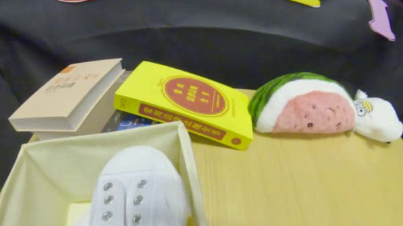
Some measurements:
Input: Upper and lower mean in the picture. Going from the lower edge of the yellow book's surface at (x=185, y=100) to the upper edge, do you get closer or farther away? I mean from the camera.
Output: Farther away
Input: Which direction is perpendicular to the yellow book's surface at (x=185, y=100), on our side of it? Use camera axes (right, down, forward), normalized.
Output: x=0.34, y=-0.71, z=-0.61
